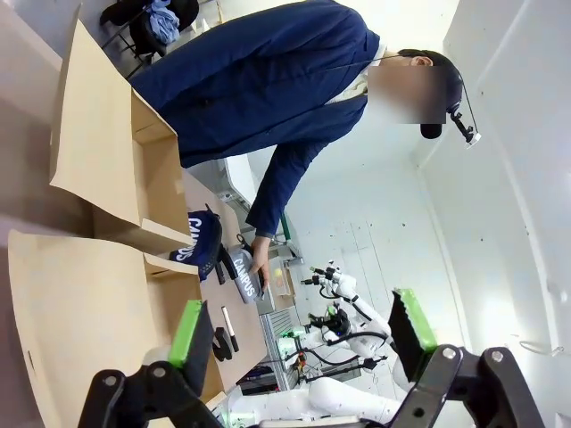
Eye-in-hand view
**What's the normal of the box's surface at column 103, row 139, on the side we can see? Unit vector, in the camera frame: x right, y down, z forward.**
(0.98, -0.22, 0.03)

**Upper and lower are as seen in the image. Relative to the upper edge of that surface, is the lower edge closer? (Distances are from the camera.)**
yes

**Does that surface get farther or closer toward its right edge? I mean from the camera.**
farther

